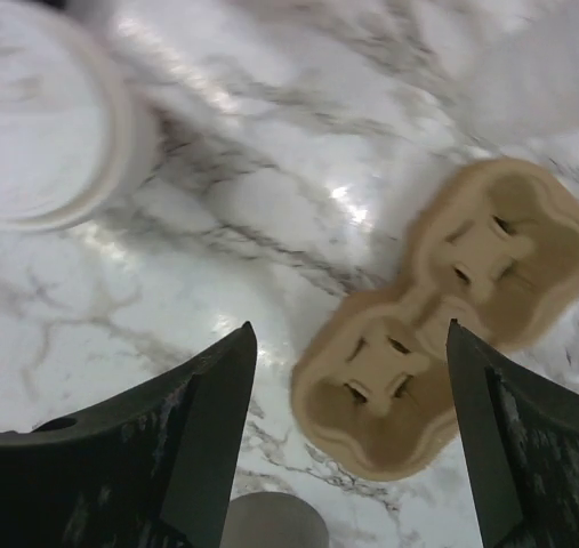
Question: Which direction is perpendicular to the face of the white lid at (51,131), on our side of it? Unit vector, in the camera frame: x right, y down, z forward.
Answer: (-0.01, 0.22, -0.97)

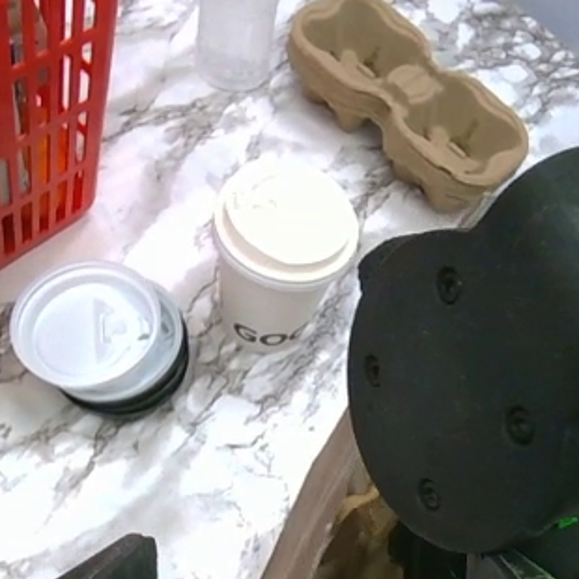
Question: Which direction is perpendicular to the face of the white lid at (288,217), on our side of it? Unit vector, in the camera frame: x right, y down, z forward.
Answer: (0.19, -0.56, -0.81)

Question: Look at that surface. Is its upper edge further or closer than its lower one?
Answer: further

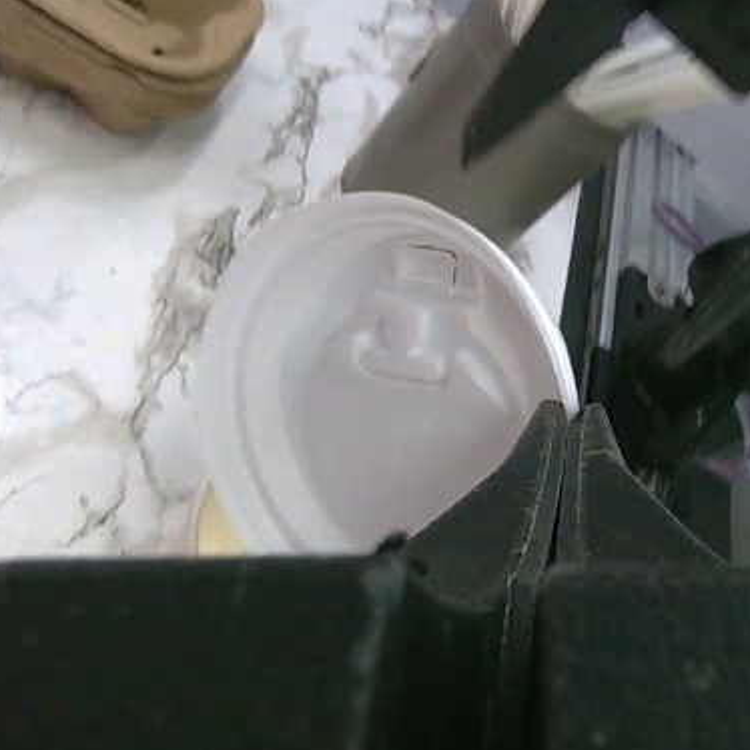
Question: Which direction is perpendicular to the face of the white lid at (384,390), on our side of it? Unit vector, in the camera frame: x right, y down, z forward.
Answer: (-0.46, 0.13, -0.88)

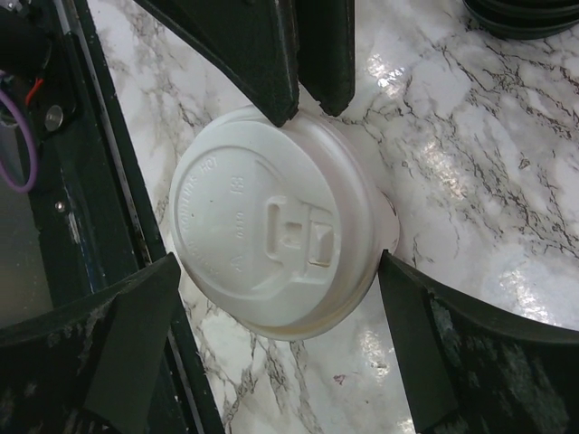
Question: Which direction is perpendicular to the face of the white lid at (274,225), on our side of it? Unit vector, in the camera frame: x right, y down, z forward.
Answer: (-0.40, 0.15, -0.90)

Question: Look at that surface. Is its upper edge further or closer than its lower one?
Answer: closer

